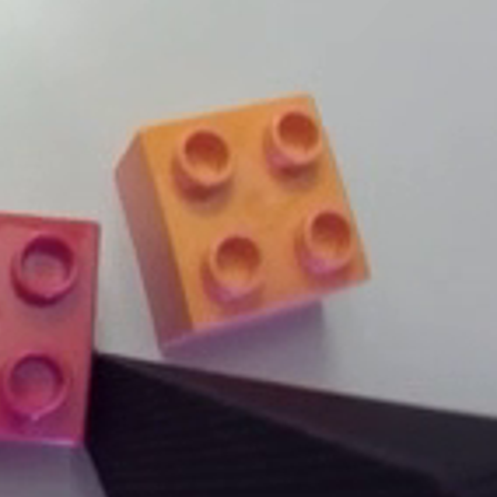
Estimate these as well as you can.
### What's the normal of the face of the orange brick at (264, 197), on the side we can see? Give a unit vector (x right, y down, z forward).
(0.35, -0.24, -0.90)

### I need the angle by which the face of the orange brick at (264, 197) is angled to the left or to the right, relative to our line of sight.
To the right by 22 deg

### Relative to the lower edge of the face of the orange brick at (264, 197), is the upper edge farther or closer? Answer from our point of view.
Farther

